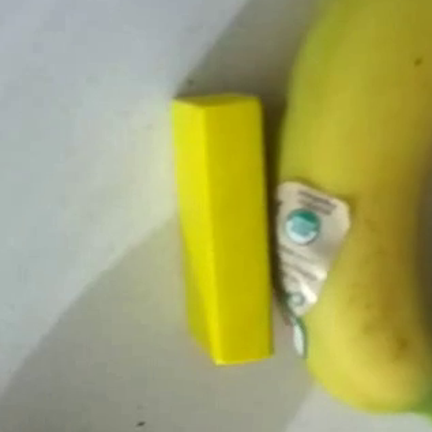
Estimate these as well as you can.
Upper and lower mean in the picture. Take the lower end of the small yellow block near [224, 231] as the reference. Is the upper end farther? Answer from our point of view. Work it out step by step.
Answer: Ends: upper [213, 94]; lower [234, 363]
Axis, lower to upper (right, down, forward): [-0.09, -0.98, -0.17]
Result: No.
